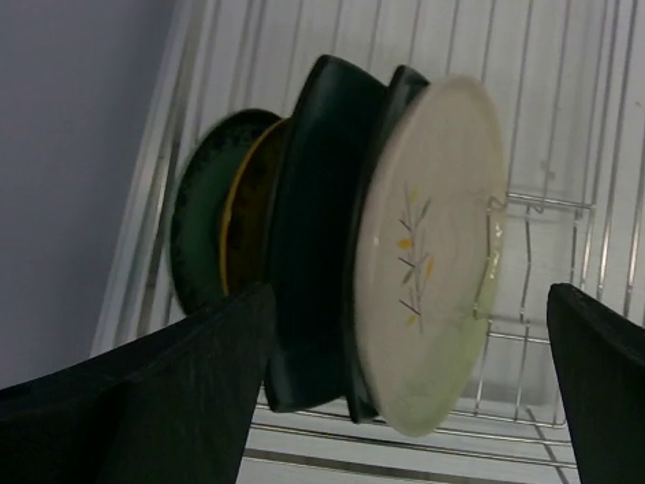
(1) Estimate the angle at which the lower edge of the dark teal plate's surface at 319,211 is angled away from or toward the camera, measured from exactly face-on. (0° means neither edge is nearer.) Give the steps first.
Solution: Normal (right, down, forward): (0.54, 0.07, -0.84)
Result: 2° away from the camera.
